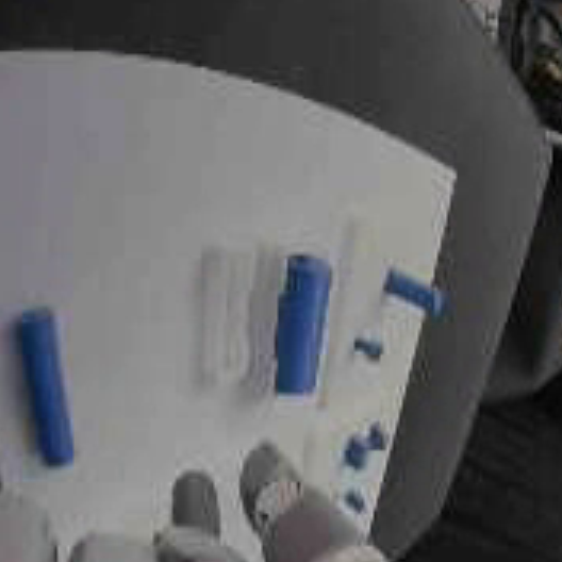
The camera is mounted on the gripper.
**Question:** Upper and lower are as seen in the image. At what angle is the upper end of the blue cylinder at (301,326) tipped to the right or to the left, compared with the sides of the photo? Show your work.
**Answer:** Ends: upper (309,256); lower (293,396)
Result: Right by 6°

